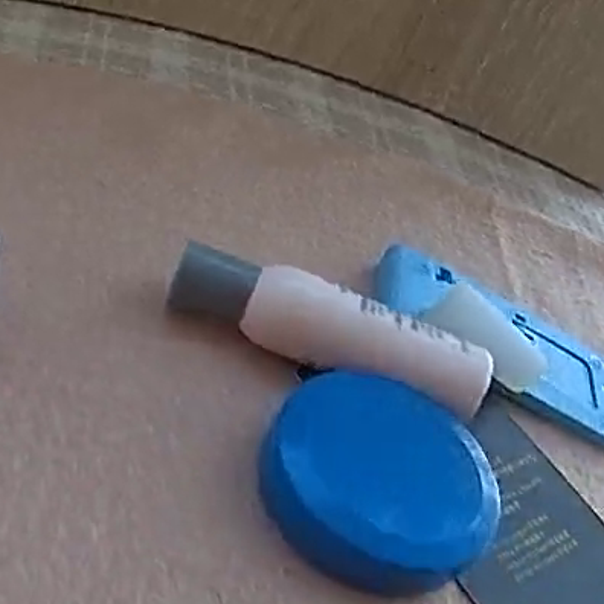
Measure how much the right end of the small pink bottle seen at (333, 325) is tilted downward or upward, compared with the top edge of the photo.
down by 19°

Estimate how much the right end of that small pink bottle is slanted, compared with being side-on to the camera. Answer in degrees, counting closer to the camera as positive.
-4

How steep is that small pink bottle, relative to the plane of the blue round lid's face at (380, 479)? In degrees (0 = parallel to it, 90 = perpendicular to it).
5°

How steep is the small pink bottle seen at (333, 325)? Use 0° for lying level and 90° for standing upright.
7°

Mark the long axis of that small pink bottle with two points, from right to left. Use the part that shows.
(489, 385) and (173, 274)

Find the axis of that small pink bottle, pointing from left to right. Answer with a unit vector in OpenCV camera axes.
x=0.94, y=0.33, z=0.02

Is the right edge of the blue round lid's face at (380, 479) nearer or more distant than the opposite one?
more distant

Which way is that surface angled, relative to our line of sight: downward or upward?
up

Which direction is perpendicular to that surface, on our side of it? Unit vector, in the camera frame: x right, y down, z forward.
x=0.36, y=-0.69, z=-0.62

